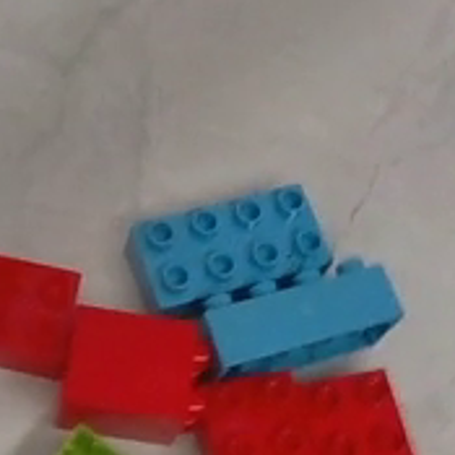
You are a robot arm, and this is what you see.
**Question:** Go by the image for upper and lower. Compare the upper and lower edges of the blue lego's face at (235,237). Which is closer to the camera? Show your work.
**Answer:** Normal (right, down, forward): x=0.21, y=-0.44, z=-0.87
Result: Lower.

